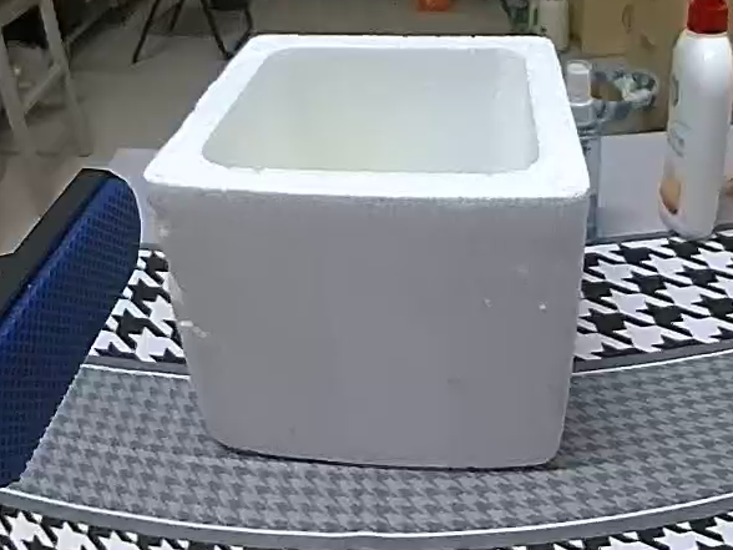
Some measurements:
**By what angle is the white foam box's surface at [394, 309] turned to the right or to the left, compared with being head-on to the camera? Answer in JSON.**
{"direction": "left", "degrees": 7}

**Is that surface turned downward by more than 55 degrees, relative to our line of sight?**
no

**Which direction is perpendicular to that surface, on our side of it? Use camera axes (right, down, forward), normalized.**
[-0.13, 0.59, -0.79]

